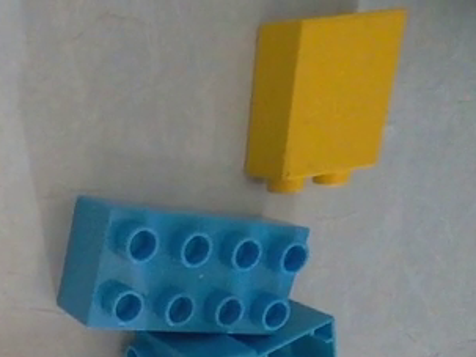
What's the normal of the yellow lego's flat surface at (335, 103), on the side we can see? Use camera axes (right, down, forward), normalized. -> [0.60, 0.16, -0.78]
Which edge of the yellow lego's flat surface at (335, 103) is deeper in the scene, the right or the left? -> the right edge
